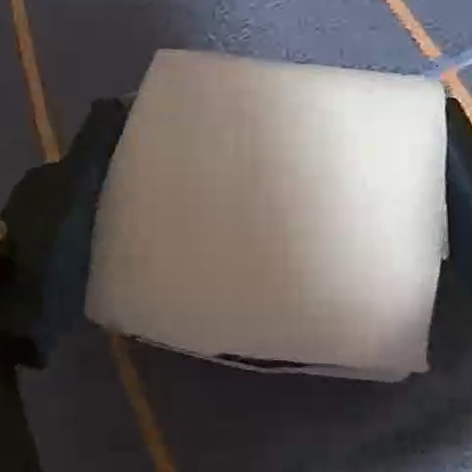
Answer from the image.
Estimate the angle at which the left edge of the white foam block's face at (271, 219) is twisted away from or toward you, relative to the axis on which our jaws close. away by 3°
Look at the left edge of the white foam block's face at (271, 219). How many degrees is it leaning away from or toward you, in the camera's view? away by 3°
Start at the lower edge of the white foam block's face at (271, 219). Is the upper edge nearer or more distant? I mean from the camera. more distant
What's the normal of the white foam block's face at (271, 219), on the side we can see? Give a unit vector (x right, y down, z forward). x=-0.11, y=-0.28, z=-0.96
